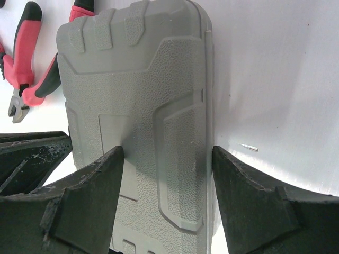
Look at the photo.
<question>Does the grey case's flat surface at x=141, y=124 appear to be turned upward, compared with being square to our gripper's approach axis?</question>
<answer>Yep.</answer>
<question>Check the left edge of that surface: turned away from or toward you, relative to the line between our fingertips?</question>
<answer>Away from me.</answer>
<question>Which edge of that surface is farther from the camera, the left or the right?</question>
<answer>The left edge.</answer>
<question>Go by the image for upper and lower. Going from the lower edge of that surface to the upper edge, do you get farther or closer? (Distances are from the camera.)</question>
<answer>Closer.</answer>
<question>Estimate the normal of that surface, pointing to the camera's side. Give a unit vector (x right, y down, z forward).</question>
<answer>(-0.48, 0.23, -0.85)</answer>
